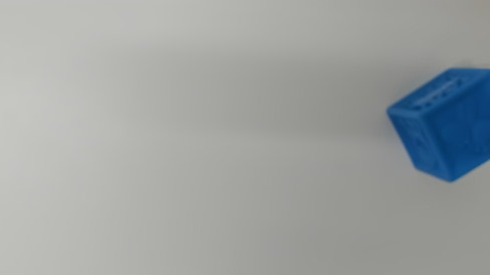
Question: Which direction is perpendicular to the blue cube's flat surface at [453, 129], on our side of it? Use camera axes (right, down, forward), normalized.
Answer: (0.17, 0.08, -0.98)

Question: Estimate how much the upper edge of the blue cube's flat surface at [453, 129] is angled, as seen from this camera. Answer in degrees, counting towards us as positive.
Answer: 6

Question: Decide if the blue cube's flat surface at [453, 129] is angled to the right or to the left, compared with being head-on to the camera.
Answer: right

